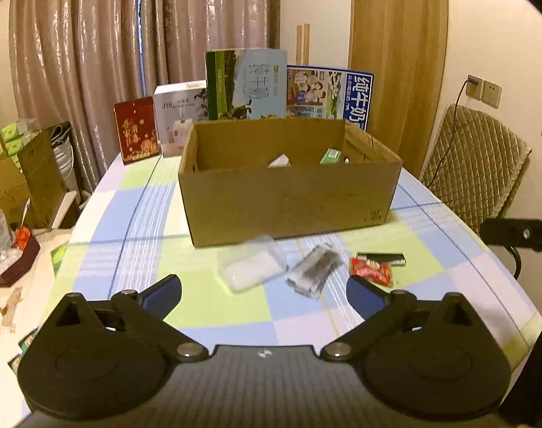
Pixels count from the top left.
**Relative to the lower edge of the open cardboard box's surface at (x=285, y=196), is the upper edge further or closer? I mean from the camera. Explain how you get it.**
Normal (right, down, forward): [0.20, 0.62, -0.76]
Result: closer

